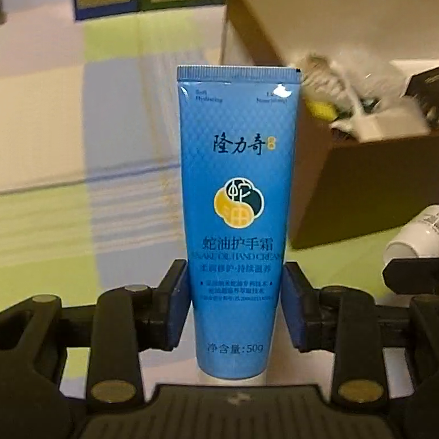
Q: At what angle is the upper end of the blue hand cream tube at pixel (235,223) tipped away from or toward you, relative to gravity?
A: 33 deg away
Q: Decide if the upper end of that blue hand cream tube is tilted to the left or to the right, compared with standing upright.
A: left
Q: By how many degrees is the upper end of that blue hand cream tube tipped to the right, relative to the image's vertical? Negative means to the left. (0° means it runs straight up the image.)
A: 0
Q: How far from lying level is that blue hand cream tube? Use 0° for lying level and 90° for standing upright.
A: 56 deg
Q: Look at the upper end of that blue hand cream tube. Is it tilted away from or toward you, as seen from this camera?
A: toward
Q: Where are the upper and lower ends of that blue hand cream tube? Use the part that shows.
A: (235,66) and (235,379)
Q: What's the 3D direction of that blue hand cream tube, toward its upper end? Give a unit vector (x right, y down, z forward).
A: (-0.01, -0.93, -0.38)
